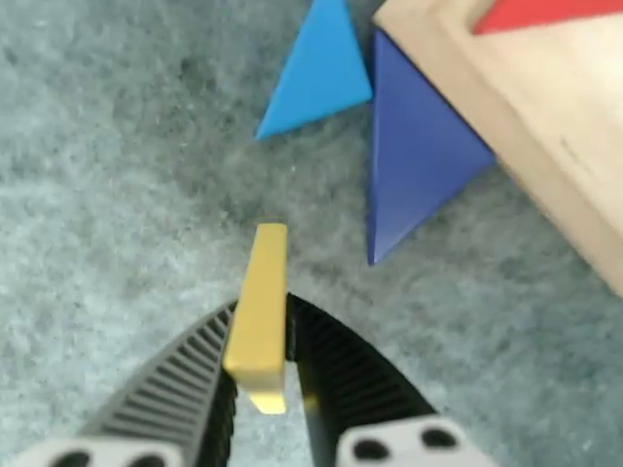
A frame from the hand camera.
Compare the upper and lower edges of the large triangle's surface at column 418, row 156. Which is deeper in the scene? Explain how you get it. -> Normal (right, down, forward): [0.00, 0.34, -0.94]
Result: The lower edge
